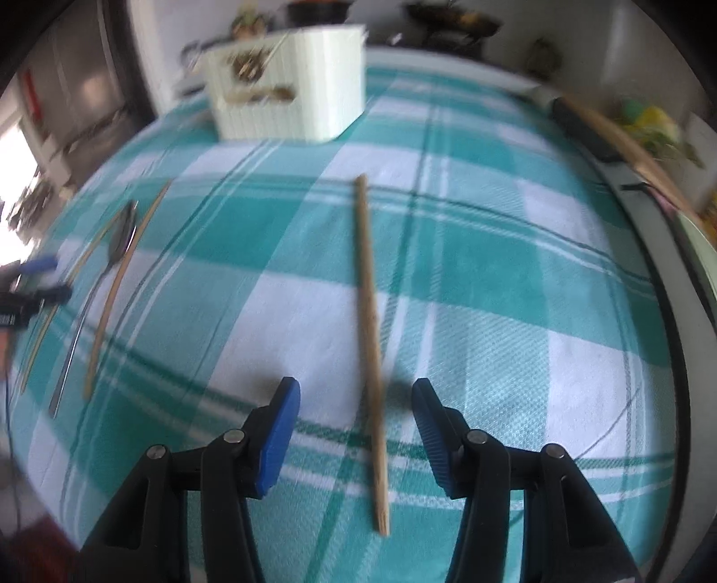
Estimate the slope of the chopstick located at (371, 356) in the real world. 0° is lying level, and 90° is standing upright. 0°
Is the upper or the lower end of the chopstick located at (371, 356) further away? Upper
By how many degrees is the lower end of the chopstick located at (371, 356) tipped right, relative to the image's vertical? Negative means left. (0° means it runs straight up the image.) 4
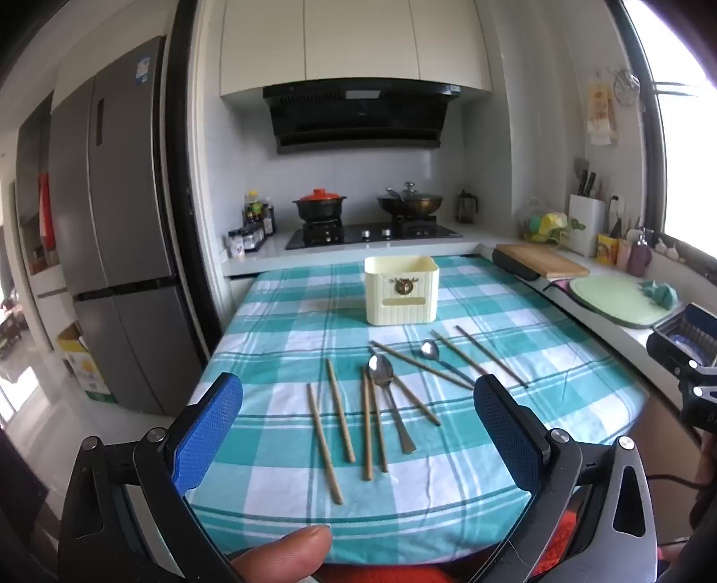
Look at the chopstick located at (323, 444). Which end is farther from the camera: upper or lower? Upper
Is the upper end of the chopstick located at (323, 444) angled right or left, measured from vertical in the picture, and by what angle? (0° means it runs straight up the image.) Left by 14°
